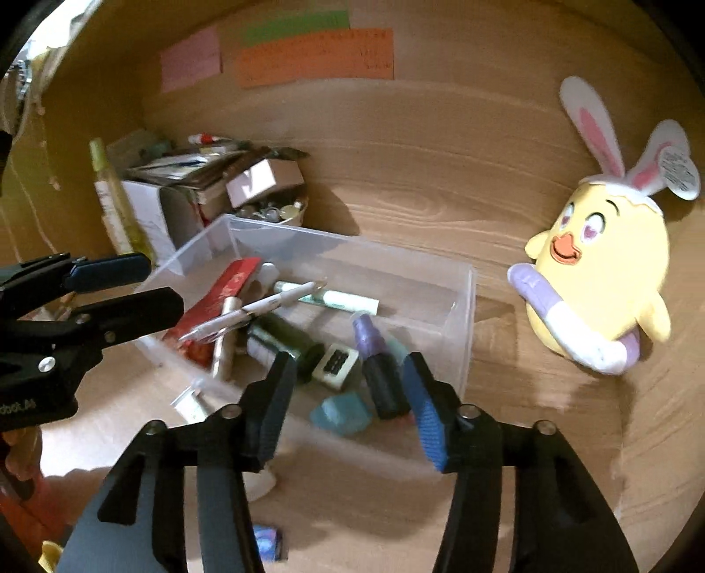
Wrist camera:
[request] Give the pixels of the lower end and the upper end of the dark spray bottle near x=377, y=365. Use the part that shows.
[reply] x=395, y=418 and x=360, y=313
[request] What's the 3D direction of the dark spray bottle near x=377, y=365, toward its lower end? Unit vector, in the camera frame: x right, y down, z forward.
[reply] [0.22, 0.63, -0.75]
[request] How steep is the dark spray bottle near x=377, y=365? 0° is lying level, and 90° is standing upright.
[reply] 2°
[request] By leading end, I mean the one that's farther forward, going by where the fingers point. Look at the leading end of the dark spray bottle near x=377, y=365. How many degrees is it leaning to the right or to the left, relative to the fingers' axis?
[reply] 13° left
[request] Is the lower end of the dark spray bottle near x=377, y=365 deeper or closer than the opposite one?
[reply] closer
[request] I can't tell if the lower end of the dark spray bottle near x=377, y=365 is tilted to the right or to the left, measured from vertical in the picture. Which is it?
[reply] right
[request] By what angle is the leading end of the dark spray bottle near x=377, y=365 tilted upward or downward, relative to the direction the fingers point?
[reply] 26° up
